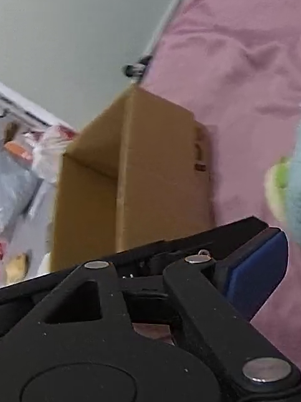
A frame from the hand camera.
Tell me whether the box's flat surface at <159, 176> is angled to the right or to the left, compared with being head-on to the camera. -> To the right
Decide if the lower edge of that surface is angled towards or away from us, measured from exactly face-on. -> Towards us
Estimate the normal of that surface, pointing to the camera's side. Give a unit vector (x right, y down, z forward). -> x=0.51, y=-0.40, z=-0.76
